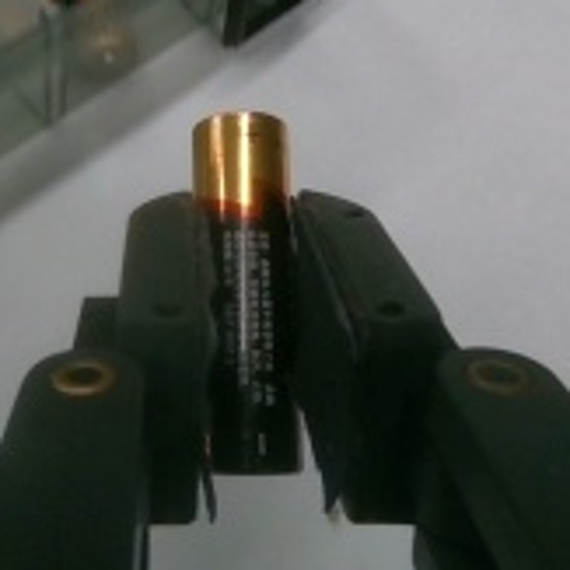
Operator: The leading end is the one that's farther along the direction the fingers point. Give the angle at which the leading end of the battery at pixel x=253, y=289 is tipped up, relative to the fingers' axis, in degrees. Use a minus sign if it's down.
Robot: 56
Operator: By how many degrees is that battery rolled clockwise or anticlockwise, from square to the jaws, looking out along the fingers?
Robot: 0°
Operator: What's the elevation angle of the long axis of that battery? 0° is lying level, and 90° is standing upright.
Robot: 6°
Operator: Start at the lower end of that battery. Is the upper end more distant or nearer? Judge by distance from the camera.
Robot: More distant
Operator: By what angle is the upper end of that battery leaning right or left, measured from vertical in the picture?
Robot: Left by 2°
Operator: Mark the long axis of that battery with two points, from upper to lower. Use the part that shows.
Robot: x=247, y=112 and x=260, y=473
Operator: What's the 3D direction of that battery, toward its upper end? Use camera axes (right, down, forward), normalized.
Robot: [-0.04, -0.98, 0.18]
